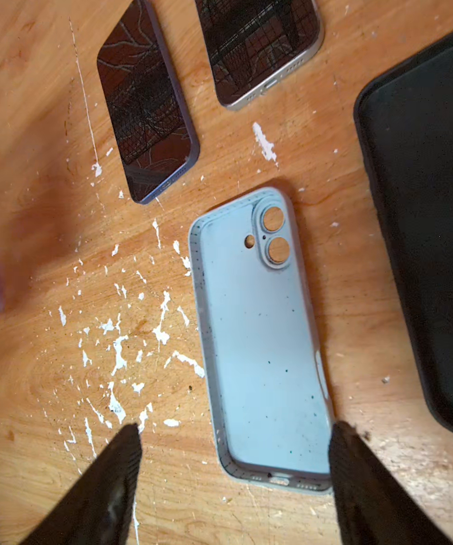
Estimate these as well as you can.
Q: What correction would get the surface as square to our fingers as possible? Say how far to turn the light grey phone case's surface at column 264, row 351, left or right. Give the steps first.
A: Normal (right, down, forward): x=-0.58, y=-0.02, z=-0.82
Fingers: x=0.02, y=-0.47, z=0.88
Result: Turn it 38° right.
